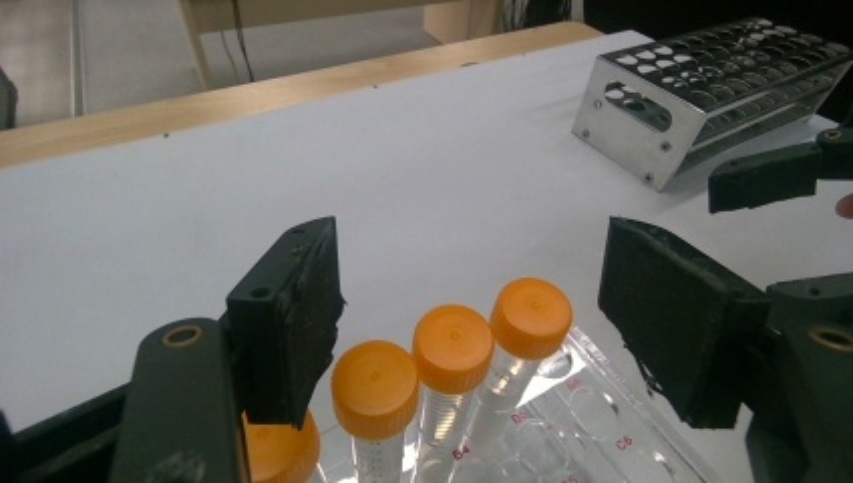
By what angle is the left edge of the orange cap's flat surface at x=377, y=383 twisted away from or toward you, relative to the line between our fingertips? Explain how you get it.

Normal (right, down, forward): x=0.07, y=-0.67, z=-0.74
Line between the fingertips: x=1.00, y=0.01, z=0.00
Result: 4° toward me

